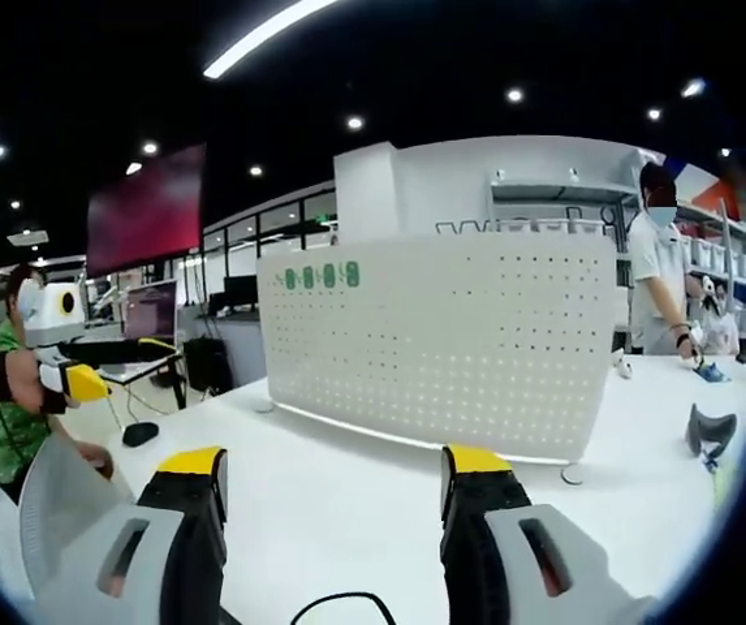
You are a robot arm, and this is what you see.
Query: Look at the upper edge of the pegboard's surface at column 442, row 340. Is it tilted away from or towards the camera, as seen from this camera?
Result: towards
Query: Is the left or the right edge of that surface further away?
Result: left
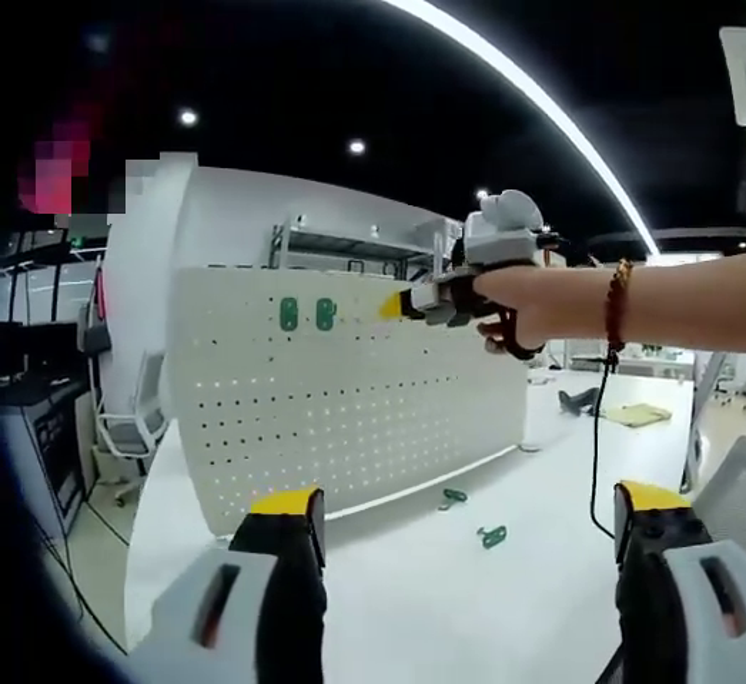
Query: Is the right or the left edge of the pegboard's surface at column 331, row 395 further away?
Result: right
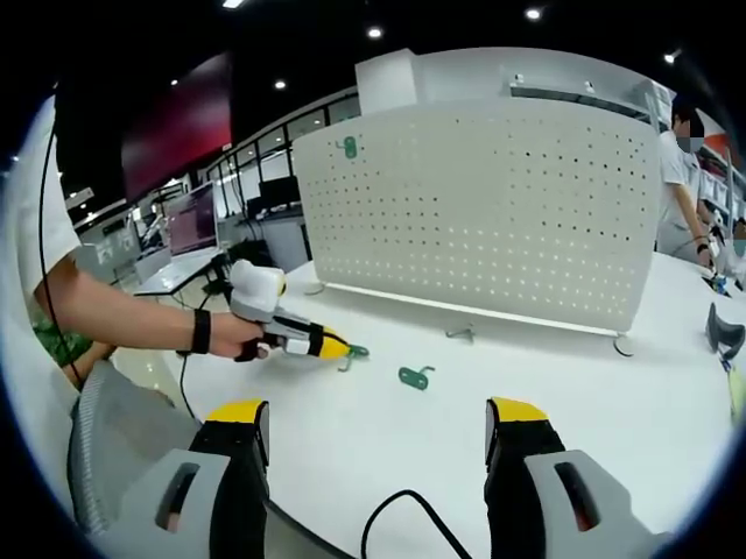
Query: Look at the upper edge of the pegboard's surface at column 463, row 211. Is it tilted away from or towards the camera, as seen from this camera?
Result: towards
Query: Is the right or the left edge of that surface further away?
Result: left
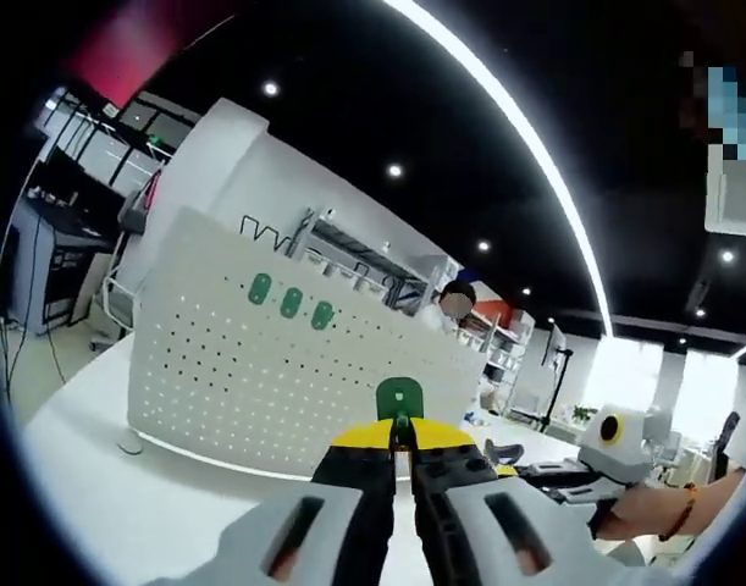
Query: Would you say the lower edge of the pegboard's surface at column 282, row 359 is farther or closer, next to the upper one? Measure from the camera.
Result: farther
